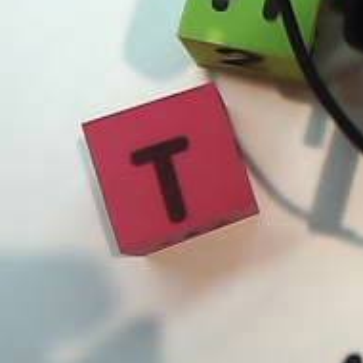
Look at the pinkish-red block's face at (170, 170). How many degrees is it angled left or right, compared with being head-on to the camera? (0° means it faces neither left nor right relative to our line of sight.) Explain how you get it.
Normal (right, down, forward): (-0.14, -0.10, -0.98)
Result: 9° left

